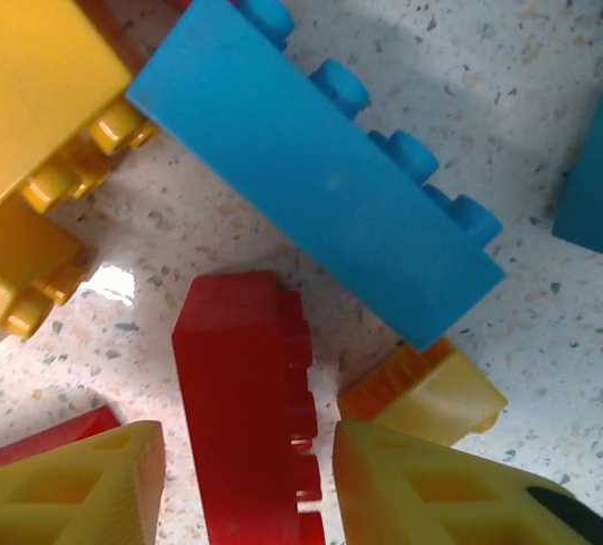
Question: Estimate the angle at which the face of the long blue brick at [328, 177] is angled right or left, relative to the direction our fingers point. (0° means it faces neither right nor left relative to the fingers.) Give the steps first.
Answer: Normal (right, down, forward): x=0.11, y=0.32, z=-0.94
Fingers: x=-0.12, y=-0.43, z=0.89
Result: 1° left

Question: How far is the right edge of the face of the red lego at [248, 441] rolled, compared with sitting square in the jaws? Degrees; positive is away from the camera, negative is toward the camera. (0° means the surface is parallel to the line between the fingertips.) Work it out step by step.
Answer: Normal (right, down, forward): x=0.08, y=0.30, z=-0.95
Line between the fingertips: x=0.99, y=-0.01, z=0.12
Result: -2

